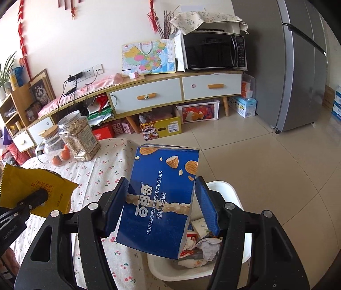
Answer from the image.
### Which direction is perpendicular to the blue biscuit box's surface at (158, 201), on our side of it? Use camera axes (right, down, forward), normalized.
(-0.13, -0.41, -0.90)

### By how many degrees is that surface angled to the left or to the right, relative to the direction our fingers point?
14 degrees left

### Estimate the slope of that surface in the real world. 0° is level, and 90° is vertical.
26 degrees

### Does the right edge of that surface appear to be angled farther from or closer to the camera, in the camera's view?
closer

